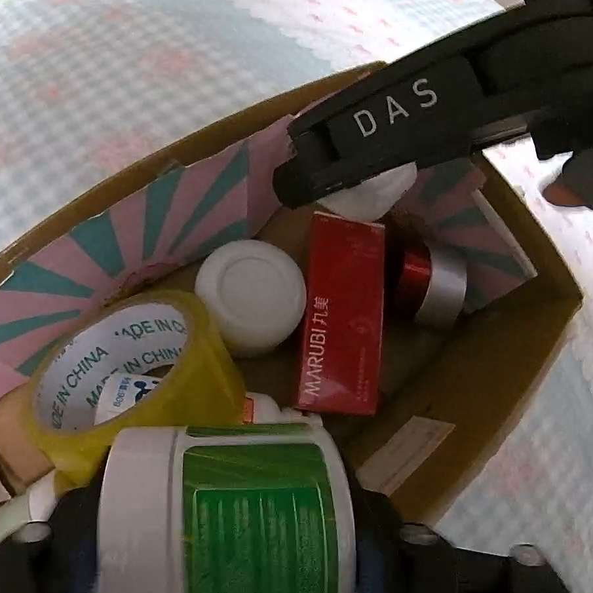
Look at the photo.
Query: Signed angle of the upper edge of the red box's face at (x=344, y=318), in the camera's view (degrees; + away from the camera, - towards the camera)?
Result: 12
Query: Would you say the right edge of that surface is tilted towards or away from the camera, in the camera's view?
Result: away
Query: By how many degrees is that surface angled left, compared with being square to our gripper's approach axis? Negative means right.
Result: -1
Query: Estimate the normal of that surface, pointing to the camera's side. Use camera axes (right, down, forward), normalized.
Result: x=0.20, y=-0.26, z=-0.94
